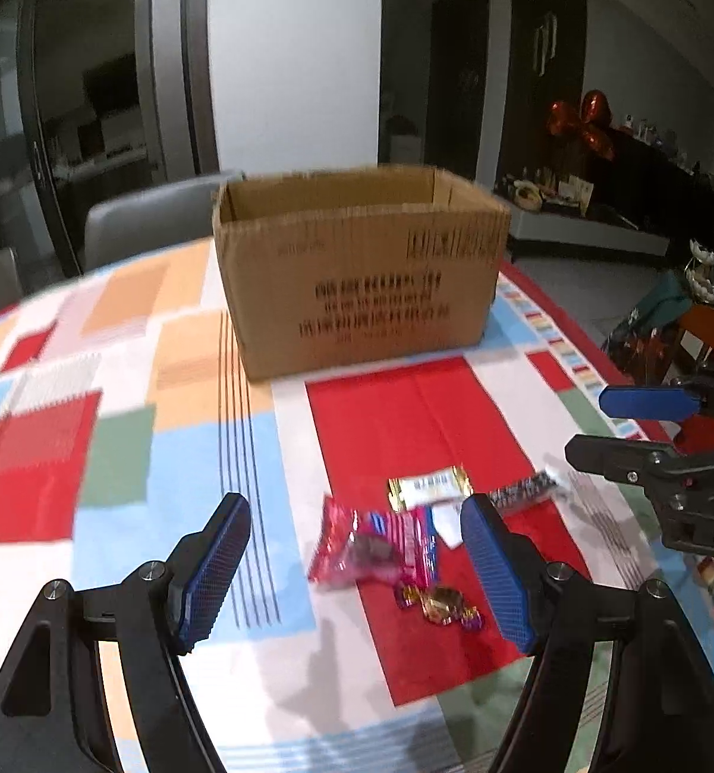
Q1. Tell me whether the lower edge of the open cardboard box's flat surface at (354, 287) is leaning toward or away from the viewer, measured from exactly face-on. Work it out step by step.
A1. Normal (right, down, forward): (0.24, 0.71, -0.66)
Result: Away from the viewer.

